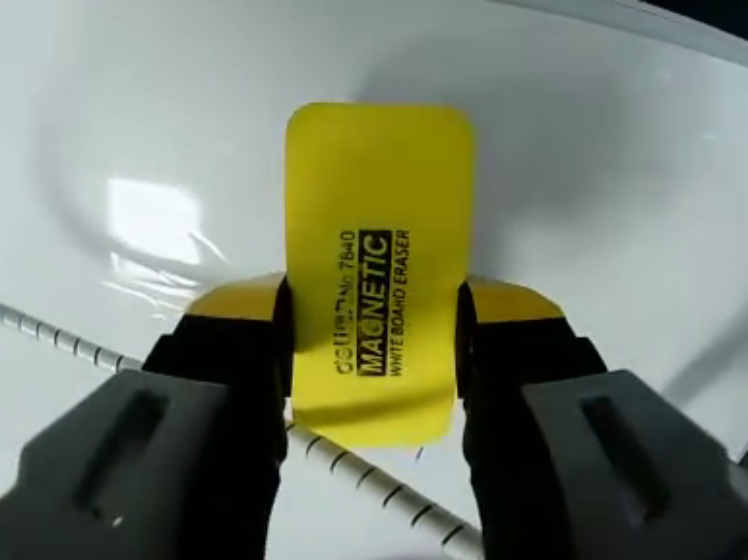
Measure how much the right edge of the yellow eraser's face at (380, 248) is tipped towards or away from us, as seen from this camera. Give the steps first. Normal (right, down, forward): [0.06, 0.30, -0.95]
Result: Away by 5°.
